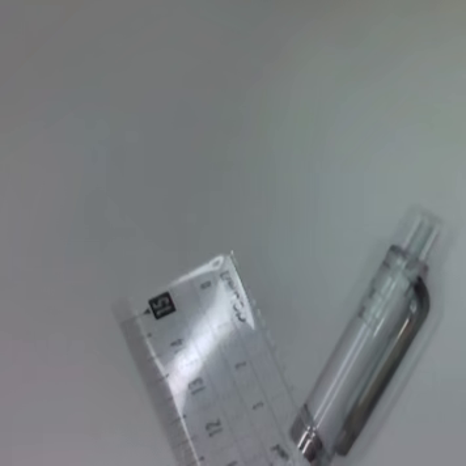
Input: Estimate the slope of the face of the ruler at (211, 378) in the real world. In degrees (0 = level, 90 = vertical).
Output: 5 degrees
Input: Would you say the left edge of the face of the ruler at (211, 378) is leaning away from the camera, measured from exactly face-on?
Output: yes
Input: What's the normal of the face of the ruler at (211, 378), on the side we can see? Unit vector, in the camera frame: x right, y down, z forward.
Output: x=-0.30, y=-0.22, z=-0.93
